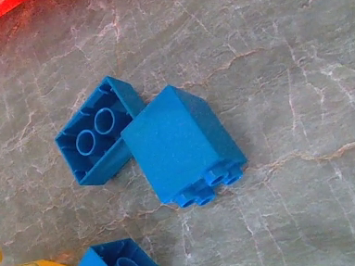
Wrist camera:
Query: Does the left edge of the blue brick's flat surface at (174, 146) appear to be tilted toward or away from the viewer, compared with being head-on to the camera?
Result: away
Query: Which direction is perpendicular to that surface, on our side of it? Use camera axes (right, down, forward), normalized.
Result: x=-0.50, y=-0.11, z=-0.86
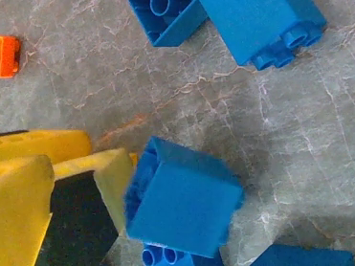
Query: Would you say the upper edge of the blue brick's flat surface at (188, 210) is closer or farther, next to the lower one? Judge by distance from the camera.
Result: closer
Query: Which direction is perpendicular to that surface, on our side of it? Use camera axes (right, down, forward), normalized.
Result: x=0.18, y=0.36, z=-0.92
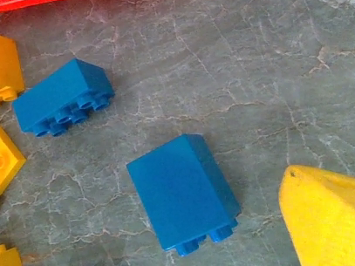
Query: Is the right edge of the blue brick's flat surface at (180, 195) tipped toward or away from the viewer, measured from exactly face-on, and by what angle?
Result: 16° toward
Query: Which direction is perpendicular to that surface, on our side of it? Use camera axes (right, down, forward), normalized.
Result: x=-0.27, y=0.00, z=-0.96
